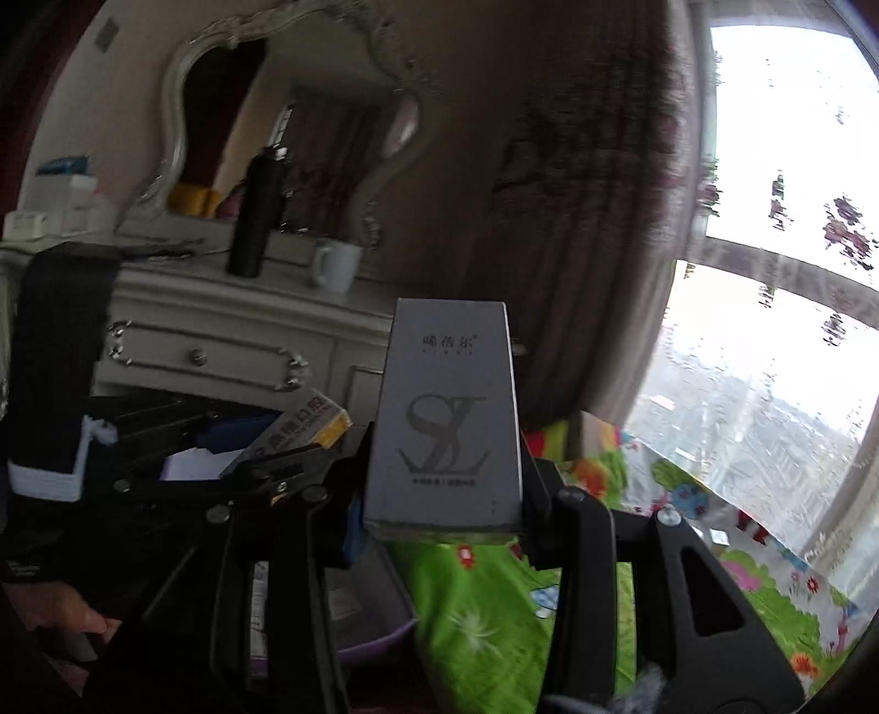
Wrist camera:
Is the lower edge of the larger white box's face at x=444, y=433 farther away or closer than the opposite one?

Closer

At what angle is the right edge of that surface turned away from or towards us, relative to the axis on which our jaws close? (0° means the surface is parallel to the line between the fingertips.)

1° towards

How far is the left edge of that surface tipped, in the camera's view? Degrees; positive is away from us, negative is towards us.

1

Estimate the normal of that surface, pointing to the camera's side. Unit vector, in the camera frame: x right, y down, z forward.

(-0.02, -0.60, -0.80)

